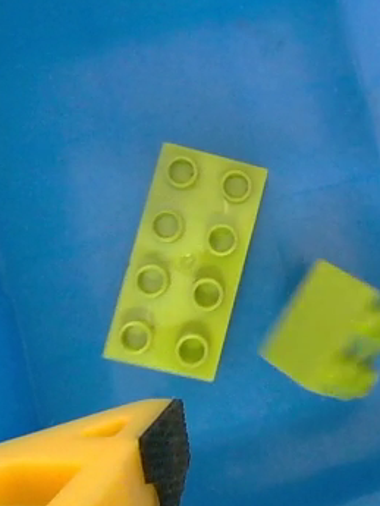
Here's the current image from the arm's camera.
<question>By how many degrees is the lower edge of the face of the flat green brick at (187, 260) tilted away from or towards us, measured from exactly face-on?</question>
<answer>away from us by 3 degrees</answer>
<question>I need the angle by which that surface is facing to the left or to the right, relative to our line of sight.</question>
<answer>to the left by 3 degrees</answer>
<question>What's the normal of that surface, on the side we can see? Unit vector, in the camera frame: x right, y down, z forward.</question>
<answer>x=-0.04, y=0.04, z=-1.00</answer>
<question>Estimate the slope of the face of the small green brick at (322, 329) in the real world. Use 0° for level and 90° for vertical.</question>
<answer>31 degrees</answer>
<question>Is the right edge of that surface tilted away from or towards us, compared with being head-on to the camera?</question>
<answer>towards us</answer>
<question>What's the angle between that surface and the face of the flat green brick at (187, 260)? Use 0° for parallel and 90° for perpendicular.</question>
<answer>33 degrees</answer>
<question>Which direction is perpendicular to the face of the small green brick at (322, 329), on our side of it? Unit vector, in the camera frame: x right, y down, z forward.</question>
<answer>x=-0.58, y=-0.06, z=-0.81</answer>
